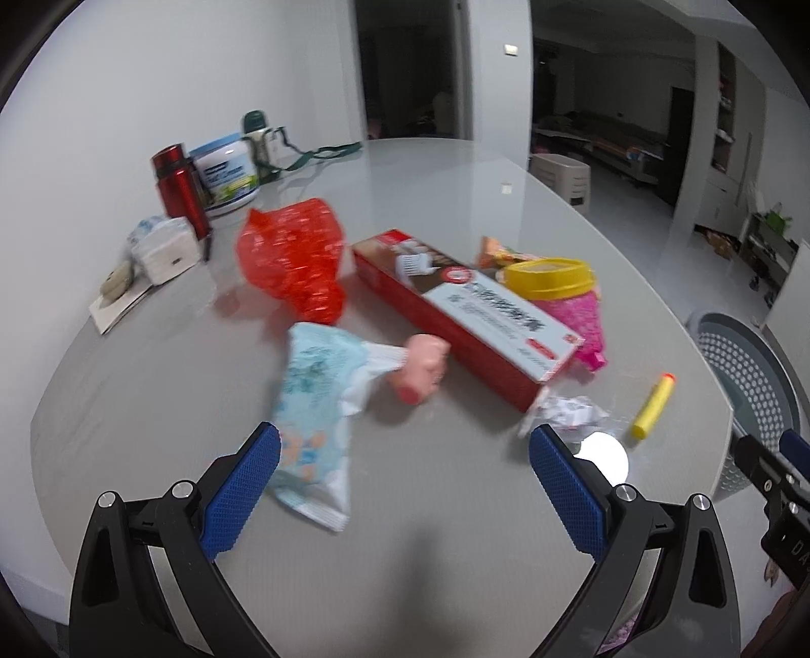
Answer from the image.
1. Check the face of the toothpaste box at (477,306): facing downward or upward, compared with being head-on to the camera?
upward
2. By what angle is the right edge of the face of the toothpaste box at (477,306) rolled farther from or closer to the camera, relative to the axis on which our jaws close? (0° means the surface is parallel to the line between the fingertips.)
closer to the camera by 5°
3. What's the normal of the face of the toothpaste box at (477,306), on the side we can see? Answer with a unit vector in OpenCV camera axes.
x=-0.07, y=-0.72, z=-0.69
